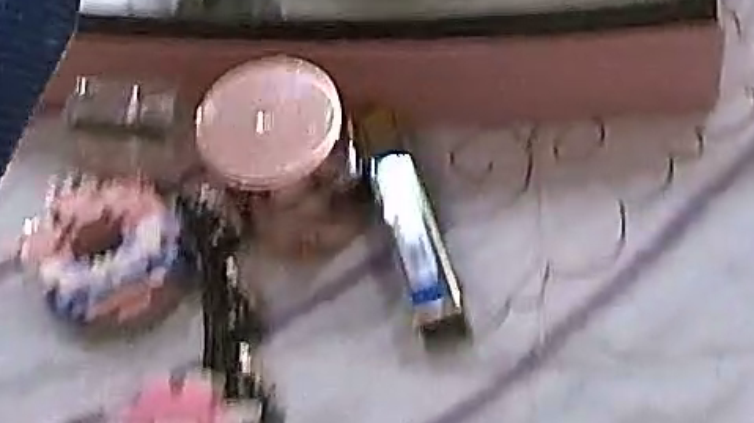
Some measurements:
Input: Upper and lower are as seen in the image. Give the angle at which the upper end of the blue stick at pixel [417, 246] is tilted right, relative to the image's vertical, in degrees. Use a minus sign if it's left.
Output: -19
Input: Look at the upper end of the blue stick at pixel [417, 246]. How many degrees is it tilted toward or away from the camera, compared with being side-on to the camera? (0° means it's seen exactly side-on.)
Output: 28° away from the camera
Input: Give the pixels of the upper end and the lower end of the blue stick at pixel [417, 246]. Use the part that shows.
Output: [385, 150] and [451, 340]
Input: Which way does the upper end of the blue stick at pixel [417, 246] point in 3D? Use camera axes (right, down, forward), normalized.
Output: (-0.24, -0.83, 0.50)
